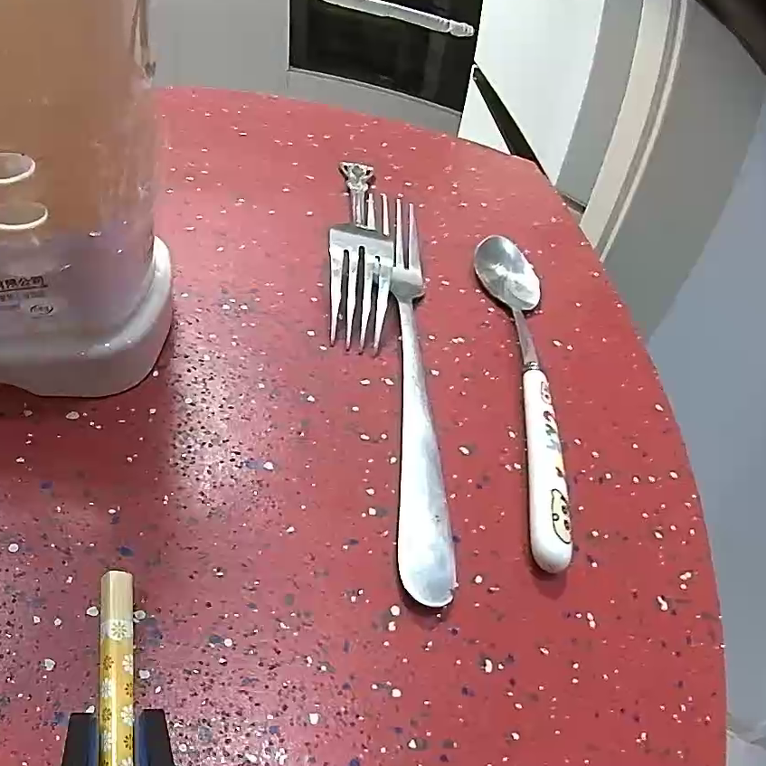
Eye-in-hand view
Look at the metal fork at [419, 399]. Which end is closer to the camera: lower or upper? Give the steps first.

Ends: lower [415, 604]; upper [393, 197]
Axis, upper to lower (right, down, forward): (-0.02, 0.70, -0.71)
Result: lower

